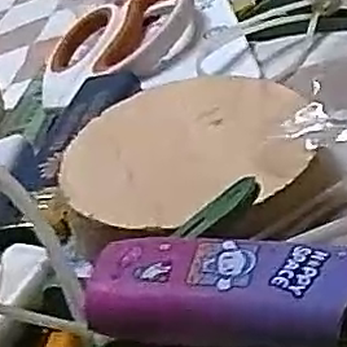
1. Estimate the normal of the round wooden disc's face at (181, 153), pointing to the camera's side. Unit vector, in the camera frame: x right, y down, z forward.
x=-0.16, y=-0.82, z=-0.56
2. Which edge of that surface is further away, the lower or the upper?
the upper edge
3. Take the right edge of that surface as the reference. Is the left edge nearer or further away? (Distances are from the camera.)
further away
